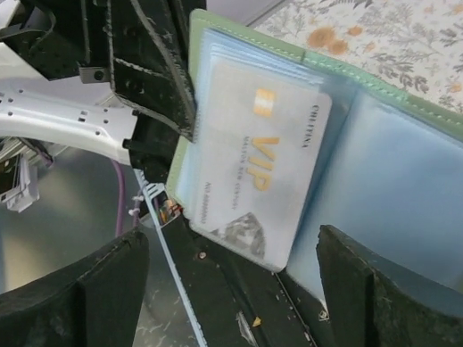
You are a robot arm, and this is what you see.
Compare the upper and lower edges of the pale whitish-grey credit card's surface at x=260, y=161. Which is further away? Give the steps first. Normal (right, down, forward): x=-0.45, y=0.37, z=-0.81
Result: The lower edge
